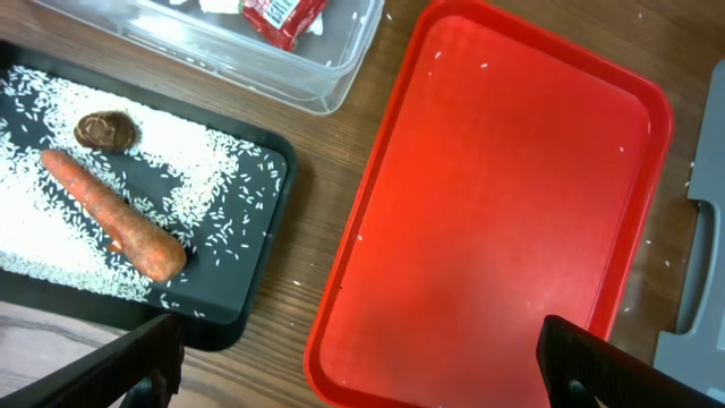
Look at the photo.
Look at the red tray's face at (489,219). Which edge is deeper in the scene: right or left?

Right

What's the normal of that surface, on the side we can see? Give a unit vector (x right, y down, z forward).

[0.16, 0.01, -0.99]

